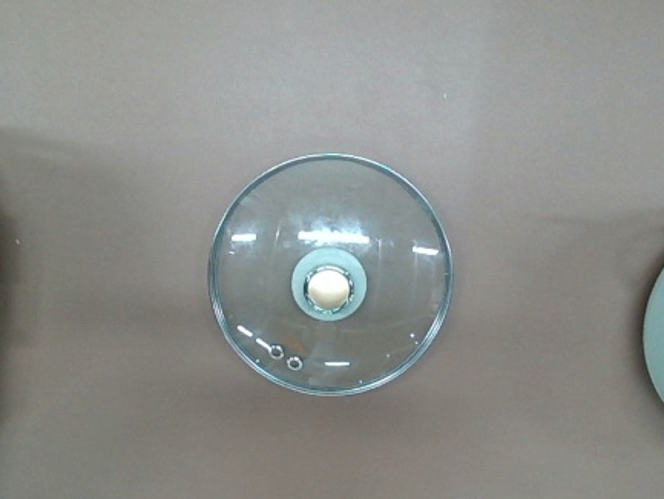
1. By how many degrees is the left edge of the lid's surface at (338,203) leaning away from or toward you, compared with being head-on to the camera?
1 degree toward me
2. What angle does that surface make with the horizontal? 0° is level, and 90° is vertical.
0 degrees
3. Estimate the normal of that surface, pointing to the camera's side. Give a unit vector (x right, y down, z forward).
[0.00, 0.10, -1.00]
